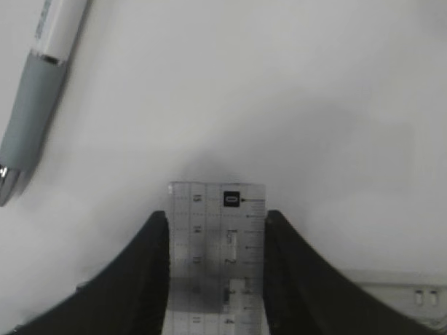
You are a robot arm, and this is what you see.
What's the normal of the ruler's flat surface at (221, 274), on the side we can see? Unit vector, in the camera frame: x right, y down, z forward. (-0.06, 0.17, -0.98)
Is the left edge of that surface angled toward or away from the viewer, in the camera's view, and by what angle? 4° away
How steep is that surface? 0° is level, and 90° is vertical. 2°
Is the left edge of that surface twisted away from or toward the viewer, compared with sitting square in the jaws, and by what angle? 6° away
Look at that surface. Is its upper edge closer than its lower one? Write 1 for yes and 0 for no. 1
